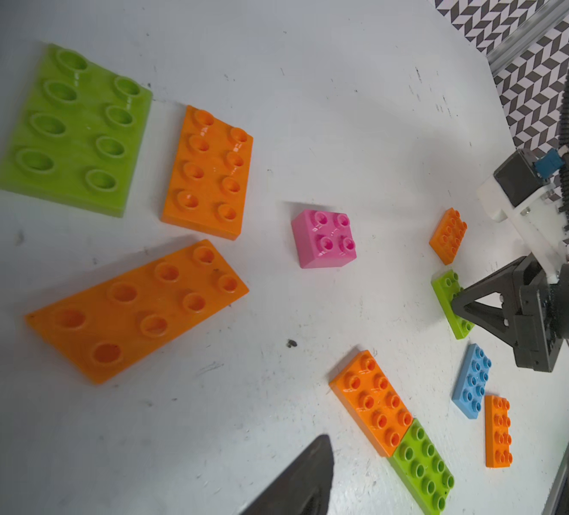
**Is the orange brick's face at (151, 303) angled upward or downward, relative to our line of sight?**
Up.

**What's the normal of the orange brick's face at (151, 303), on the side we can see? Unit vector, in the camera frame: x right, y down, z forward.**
x=0.38, y=-0.29, z=-0.88

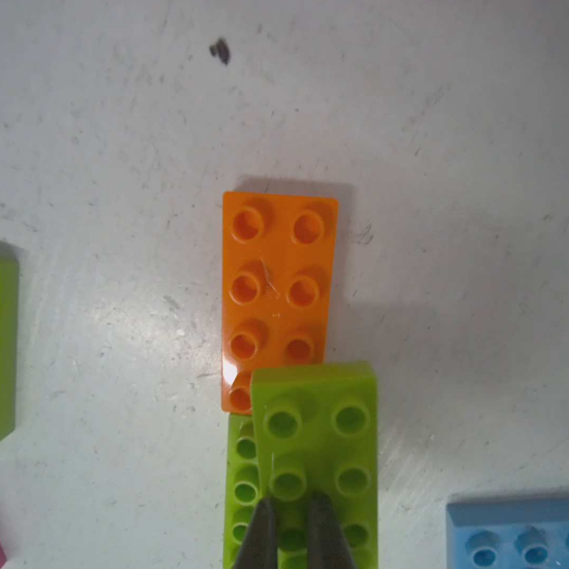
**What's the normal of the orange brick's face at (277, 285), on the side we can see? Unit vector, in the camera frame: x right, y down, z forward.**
x=0.07, y=0.20, z=-0.98

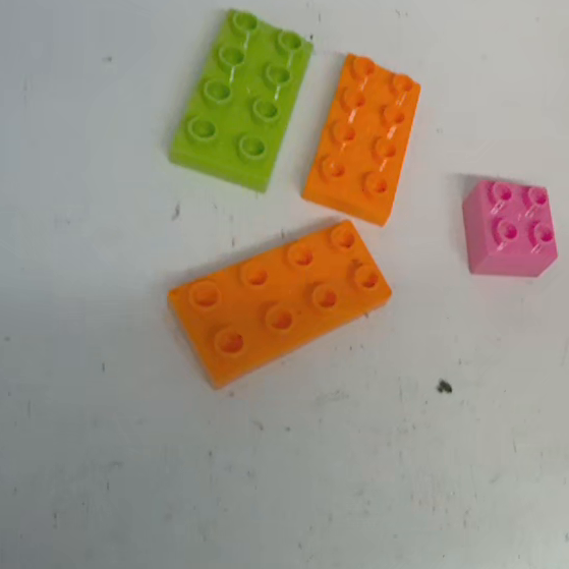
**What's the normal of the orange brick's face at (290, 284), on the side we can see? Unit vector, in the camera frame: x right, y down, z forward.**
x=0.11, y=-0.38, z=-0.92

